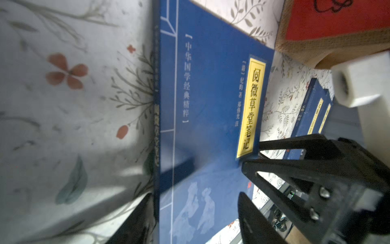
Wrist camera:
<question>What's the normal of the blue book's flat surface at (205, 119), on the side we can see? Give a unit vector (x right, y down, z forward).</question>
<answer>x=0.61, y=0.22, z=-0.76</answer>
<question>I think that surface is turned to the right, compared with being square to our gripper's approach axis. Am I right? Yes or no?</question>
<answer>yes</answer>
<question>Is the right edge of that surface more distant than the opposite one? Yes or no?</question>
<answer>yes</answer>
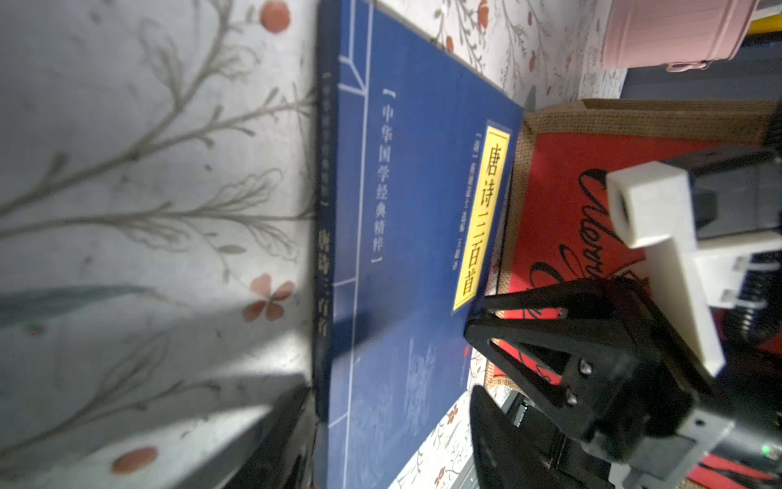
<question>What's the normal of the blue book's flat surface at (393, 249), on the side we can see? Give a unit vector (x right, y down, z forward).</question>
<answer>x=0.75, y=0.26, z=-0.61</answer>
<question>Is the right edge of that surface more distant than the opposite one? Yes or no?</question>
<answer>yes</answer>
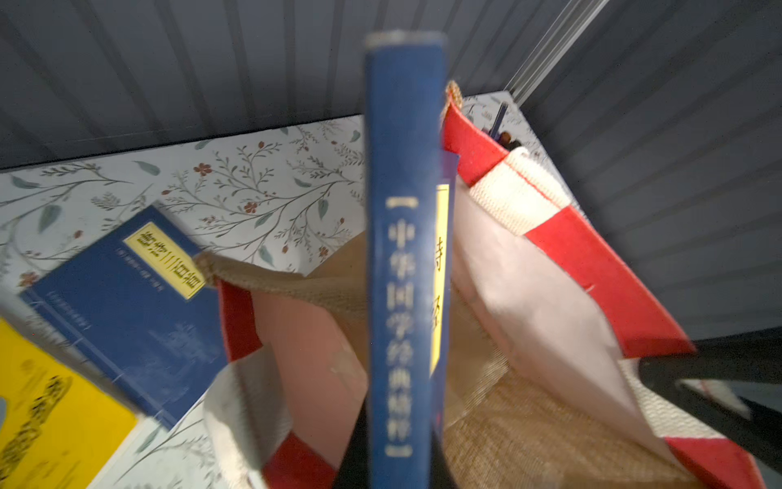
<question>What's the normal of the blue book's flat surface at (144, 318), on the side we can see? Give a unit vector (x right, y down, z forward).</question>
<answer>x=0.29, y=-0.34, z=-0.89</answer>
